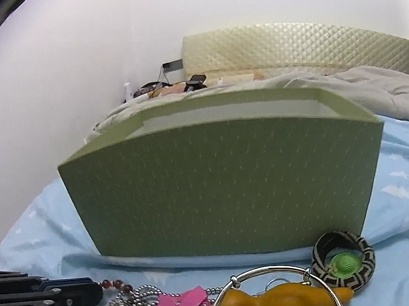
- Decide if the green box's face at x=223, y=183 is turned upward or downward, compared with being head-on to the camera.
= Down.
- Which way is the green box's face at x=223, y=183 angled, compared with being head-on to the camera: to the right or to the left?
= Left.
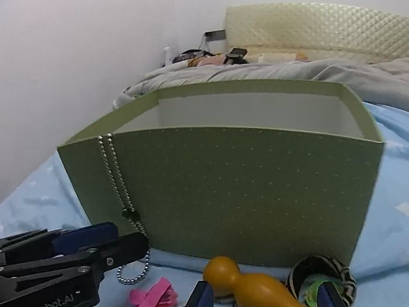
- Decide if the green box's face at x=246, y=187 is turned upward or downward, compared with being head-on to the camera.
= Down.
